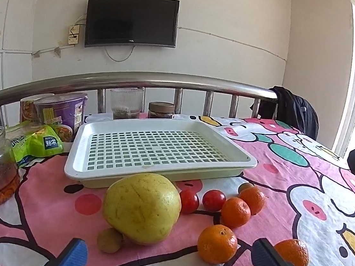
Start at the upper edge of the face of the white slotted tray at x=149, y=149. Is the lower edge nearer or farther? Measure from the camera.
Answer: nearer
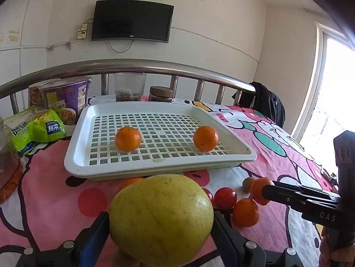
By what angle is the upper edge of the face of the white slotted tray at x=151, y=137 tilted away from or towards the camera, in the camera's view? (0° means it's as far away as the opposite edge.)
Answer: 61 degrees away
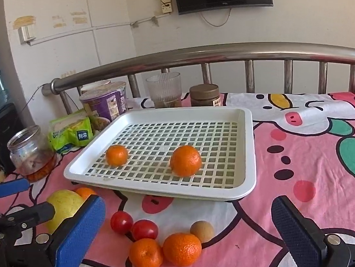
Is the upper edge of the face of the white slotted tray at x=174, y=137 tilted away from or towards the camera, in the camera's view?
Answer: away
